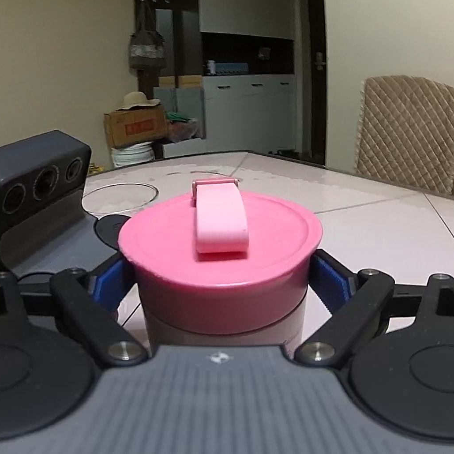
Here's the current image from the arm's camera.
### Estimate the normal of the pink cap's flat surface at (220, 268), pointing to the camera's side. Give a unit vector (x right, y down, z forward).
x=-0.03, y=-0.87, z=-0.49

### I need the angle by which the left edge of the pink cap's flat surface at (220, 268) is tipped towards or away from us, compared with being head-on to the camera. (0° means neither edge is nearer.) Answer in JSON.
{"direction": "away", "degrees": 4}

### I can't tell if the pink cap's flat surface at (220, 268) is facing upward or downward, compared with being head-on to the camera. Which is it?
Up.

